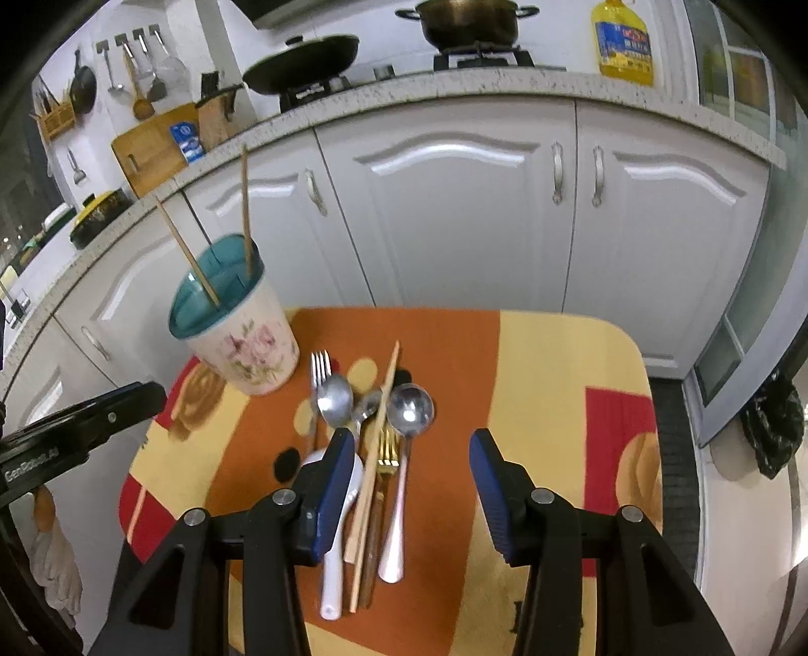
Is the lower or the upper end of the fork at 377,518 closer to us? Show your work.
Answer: Ends: upper 392,426; lower 363,607
Axis, lower to upper (right, down, forward): x=0.13, y=-0.71, z=0.69
Result: Lower.
